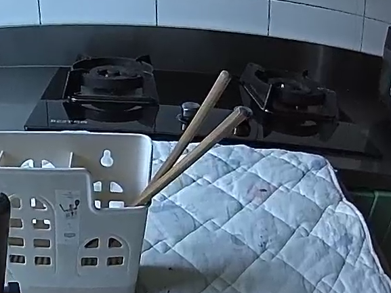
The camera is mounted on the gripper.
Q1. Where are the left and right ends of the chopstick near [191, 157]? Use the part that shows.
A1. [133, 205] and [247, 108]

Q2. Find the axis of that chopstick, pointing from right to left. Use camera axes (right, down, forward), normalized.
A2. x=-0.63, y=0.53, z=0.57

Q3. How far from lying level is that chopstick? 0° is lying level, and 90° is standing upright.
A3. 52 degrees.

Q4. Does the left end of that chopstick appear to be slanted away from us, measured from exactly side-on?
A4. Yes.

